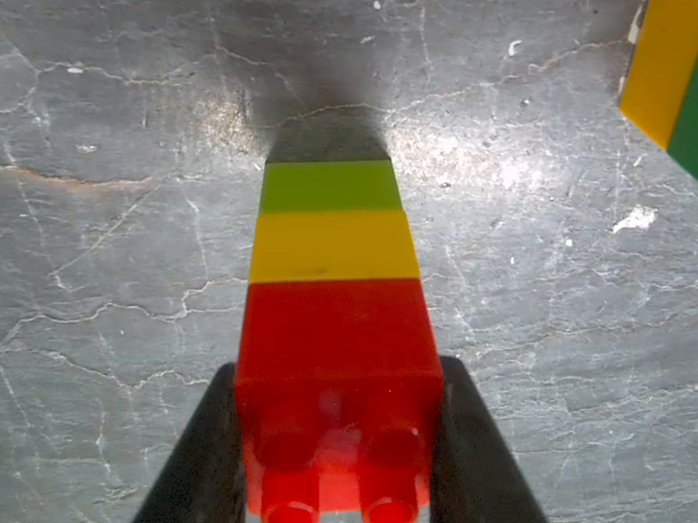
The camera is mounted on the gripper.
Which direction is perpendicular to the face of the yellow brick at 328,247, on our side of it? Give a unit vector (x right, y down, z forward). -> x=0.02, y=-0.72, z=-0.70
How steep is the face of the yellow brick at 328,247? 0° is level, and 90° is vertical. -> 87 degrees
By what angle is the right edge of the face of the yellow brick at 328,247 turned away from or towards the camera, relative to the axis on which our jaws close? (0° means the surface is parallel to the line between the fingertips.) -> away by 1 degree
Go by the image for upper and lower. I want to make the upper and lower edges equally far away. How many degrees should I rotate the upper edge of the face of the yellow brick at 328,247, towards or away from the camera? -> turn it towards the camera by 47 degrees
